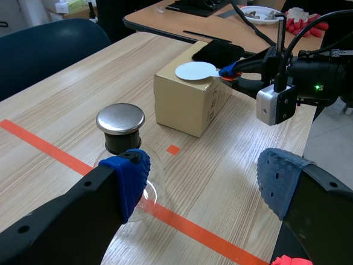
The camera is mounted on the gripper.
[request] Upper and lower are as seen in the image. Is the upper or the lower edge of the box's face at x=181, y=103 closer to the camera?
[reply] Upper
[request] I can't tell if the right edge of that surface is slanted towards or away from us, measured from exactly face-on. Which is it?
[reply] Towards
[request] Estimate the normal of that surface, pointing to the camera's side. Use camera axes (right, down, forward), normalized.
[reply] (-0.48, 0.58, -0.66)
